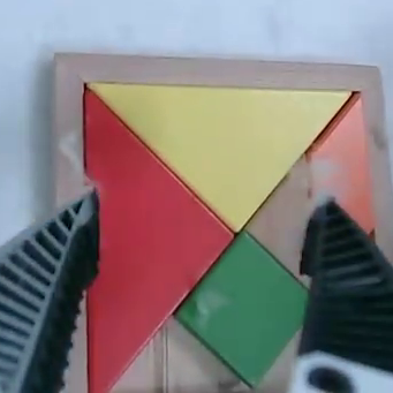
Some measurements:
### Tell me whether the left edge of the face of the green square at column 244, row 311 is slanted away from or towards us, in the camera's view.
towards

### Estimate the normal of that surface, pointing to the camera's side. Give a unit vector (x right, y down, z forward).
[0.33, 0.03, -0.94]

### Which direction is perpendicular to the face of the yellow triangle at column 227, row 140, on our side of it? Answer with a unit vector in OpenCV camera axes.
[0.33, -0.02, -0.94]

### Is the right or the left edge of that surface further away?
right

